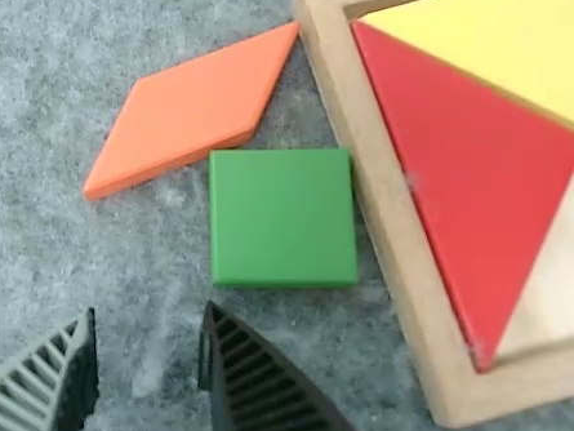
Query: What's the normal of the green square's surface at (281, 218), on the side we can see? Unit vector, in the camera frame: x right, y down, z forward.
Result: x=0.20, y=-0.29, z=-0.94
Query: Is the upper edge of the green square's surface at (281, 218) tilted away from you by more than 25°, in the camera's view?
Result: no
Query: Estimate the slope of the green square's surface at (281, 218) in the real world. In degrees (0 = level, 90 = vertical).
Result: 1°
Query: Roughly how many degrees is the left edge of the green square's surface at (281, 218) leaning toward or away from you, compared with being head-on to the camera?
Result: 11° toward
